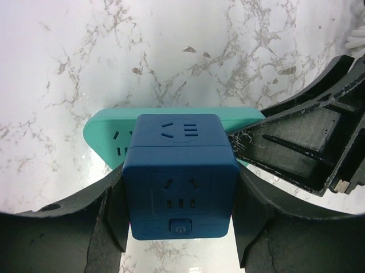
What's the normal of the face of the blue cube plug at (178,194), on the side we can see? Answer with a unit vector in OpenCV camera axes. x=0.05, y=0.45, z=-0.89
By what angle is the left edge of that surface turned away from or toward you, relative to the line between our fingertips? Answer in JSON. {"direction": "toward", "degrees": 3}
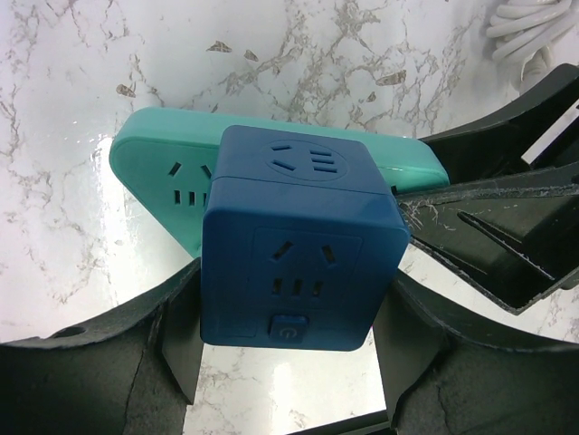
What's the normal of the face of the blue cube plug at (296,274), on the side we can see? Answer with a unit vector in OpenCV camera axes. x=0.05, y=0.54, z=-0.84
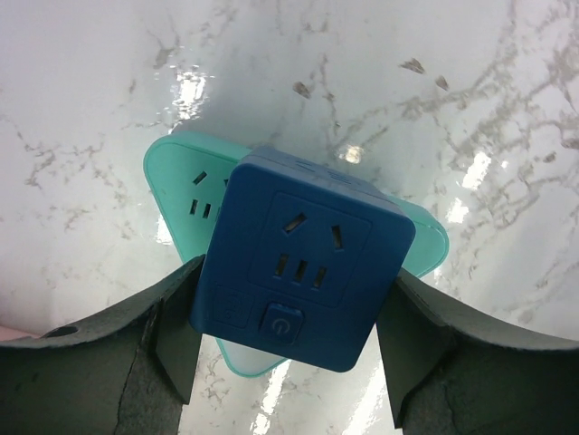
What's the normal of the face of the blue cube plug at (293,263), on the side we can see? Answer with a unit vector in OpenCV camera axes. x=0.01, y=0.32, z=-0.95
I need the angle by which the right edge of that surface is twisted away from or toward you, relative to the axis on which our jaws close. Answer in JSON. {"direction": "away", "degrees": 1}
